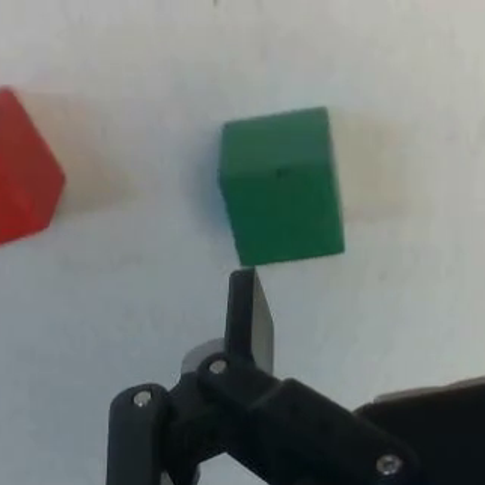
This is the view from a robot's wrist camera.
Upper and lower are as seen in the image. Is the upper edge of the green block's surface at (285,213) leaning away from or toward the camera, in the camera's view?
toward

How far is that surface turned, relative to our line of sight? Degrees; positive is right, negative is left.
-2

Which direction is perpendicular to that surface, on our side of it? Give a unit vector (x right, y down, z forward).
[-0.07, 0.54, -0.84]

